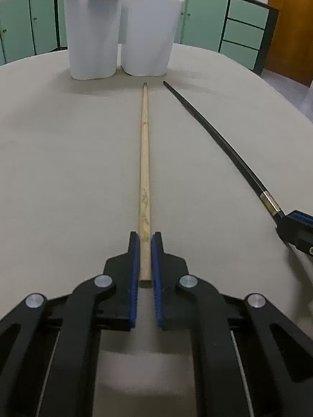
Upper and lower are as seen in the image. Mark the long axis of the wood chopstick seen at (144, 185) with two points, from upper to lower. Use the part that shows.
(144, 83) and (144, 287)

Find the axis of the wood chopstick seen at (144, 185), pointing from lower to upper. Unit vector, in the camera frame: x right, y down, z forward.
(-0.03, -0.83, 0.55)

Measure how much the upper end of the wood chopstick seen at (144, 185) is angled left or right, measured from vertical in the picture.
0°

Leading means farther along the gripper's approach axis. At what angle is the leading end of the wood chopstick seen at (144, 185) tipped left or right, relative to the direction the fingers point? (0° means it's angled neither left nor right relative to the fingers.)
0°

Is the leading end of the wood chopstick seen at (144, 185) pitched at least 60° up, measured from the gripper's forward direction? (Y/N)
N

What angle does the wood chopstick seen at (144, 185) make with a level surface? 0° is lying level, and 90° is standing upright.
0°

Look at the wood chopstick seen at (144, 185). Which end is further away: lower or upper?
the upper end

